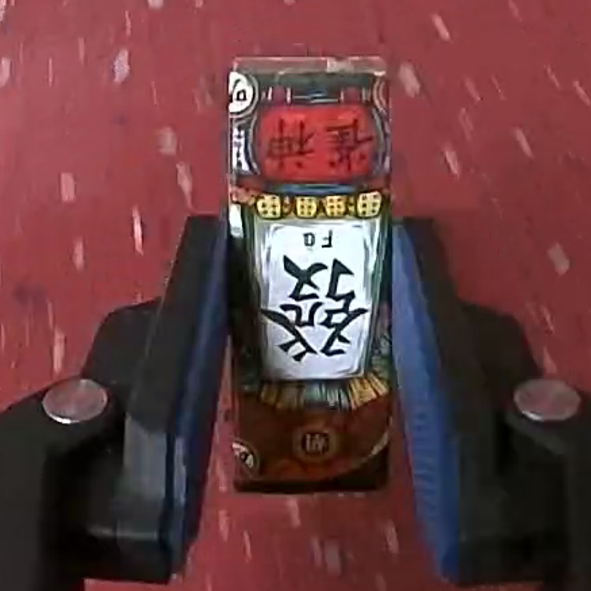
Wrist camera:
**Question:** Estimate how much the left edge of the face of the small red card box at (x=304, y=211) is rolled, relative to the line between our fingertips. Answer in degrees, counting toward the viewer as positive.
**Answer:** 1

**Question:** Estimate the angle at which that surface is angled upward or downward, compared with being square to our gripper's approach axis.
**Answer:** 25 degrees upward

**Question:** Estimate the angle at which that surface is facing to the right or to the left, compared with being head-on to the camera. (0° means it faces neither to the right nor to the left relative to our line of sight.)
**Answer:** 1 degree to the right

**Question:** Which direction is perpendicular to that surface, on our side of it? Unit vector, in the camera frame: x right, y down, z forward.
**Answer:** [0.01, 0.14, -0.99]

